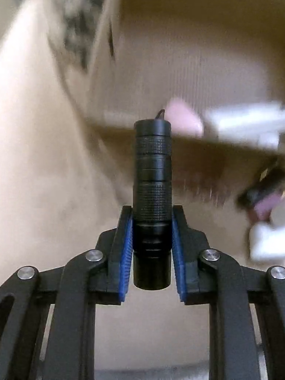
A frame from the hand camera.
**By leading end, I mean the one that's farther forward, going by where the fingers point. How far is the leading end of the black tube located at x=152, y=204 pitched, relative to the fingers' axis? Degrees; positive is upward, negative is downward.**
65

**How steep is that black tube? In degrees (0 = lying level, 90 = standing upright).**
13 degrees

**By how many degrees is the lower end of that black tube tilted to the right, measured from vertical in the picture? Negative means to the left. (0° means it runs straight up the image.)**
0

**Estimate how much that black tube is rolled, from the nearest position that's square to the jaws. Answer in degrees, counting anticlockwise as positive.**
0

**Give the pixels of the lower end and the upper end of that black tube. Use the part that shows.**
x=152, y=289 and x=151, y=118

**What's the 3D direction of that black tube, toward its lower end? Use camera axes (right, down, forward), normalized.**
x=0.00, y=1.00, z=0.00

